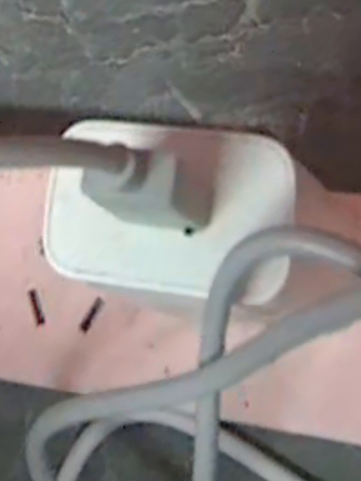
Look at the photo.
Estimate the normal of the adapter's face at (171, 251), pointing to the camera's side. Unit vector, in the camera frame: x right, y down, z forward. [-0.29, -0.12, -0.95]
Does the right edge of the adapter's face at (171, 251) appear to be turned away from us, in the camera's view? no
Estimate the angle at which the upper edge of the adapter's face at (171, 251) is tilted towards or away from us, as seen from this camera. away by 7 deg
